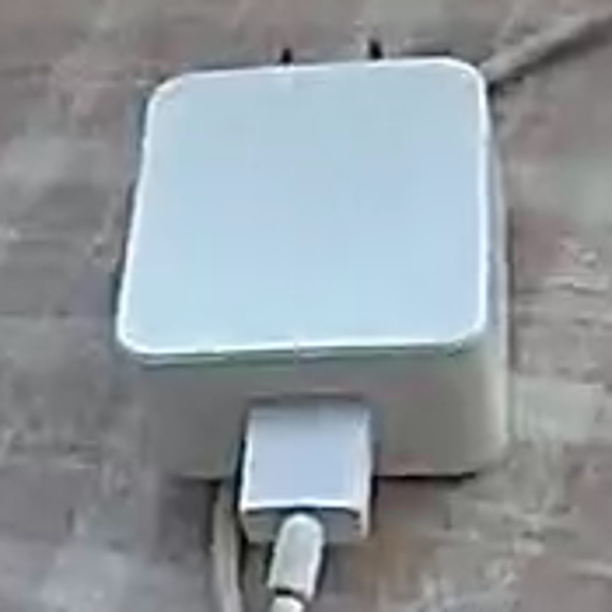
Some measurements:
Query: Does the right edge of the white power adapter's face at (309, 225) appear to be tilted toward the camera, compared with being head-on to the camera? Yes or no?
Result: Yes
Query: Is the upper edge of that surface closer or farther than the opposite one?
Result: Farther
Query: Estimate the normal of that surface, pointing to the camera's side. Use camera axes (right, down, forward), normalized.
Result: [-0.20, -0.70, -0.69]
